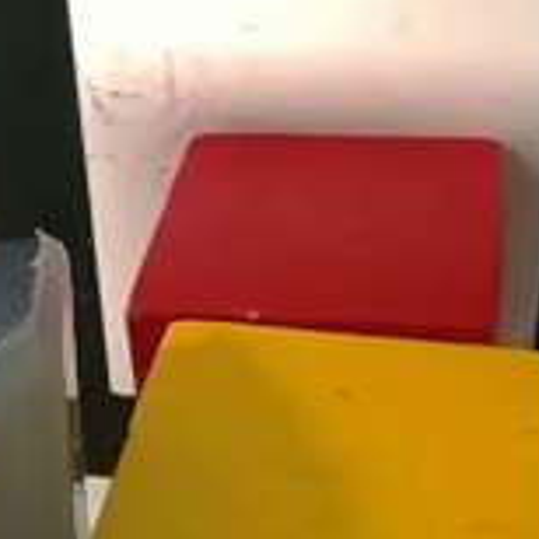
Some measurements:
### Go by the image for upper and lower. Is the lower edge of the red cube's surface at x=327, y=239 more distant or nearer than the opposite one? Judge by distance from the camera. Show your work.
Normal (right, down, forward): (-0.03, -0.83, -0.56)
Result: nearer

